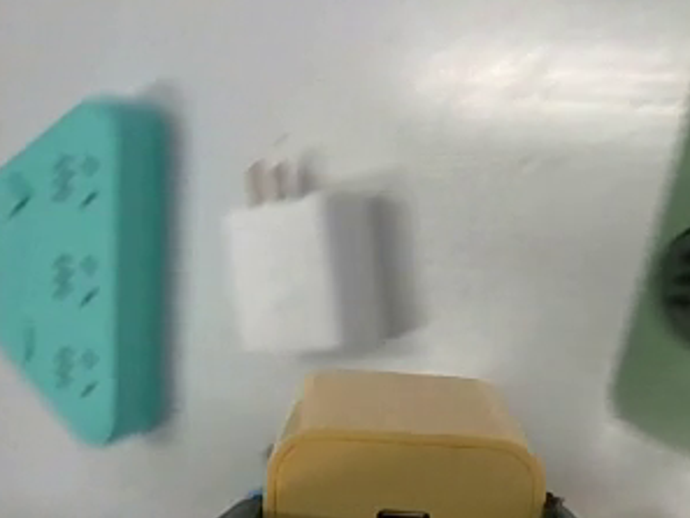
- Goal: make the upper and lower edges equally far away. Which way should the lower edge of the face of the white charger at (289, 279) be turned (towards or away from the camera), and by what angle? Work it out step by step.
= Normal (right, down, forward): [-0.61, 0.06, -0.79]
Result: Turn it 6 deg towards the camera
